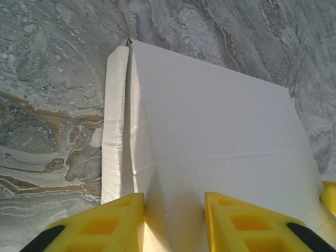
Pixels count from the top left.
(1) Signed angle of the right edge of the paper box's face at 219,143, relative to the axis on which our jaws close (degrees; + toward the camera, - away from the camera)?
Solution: -36
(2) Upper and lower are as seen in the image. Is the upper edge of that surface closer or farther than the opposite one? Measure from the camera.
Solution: Farther
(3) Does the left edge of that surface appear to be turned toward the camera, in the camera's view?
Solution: Yes
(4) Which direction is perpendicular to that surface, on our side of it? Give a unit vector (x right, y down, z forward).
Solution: [0.56, -0.32, -0.77]
